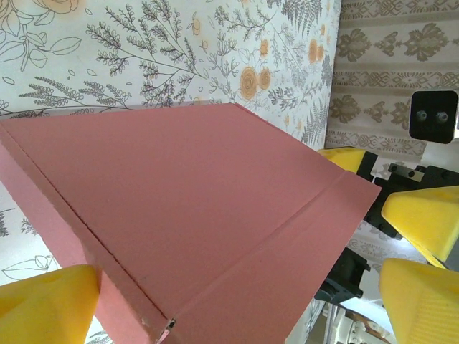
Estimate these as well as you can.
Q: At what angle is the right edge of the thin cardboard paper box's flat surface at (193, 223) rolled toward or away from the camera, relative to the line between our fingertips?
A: away by 18°
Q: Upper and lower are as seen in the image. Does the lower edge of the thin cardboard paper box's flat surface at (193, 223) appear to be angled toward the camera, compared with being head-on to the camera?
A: yes
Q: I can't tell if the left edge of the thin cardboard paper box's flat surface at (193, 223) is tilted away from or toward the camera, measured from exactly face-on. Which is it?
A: toward
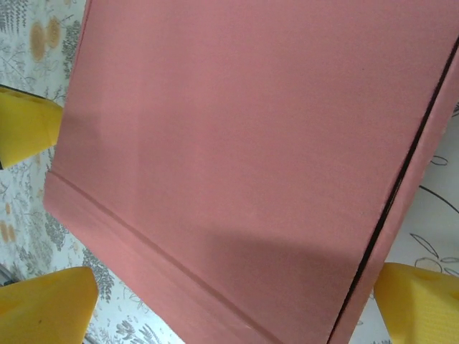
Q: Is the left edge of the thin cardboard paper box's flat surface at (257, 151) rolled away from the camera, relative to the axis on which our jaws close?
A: yes
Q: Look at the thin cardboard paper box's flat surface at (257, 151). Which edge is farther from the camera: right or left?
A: left
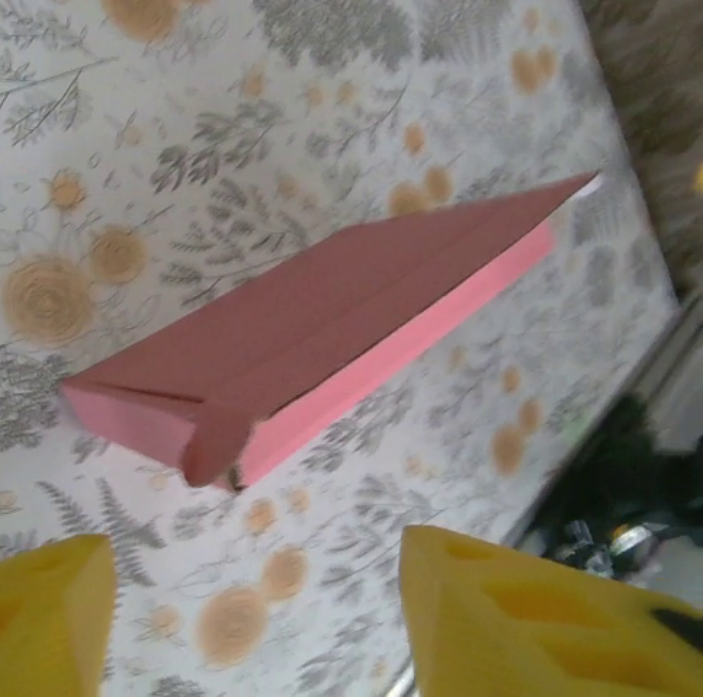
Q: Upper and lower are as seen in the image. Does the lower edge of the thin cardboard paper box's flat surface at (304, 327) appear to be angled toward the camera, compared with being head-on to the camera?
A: yes
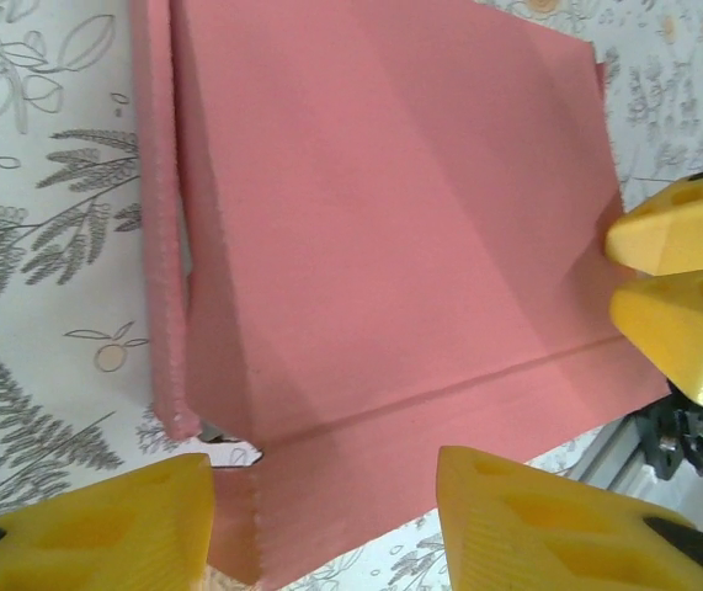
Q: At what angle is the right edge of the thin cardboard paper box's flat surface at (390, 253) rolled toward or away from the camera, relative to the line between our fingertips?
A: away by 32°
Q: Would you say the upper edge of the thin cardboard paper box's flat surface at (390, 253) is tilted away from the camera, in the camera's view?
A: yes
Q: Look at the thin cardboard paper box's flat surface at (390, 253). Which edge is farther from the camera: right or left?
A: right
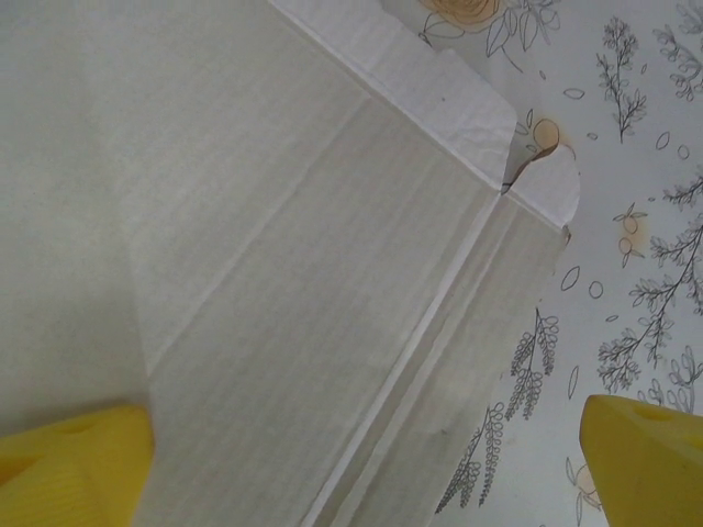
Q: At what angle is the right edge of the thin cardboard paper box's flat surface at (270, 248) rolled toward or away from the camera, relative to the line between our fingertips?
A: away by 19°
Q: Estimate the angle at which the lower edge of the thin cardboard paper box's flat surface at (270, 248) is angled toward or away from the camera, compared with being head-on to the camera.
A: toward by 12°
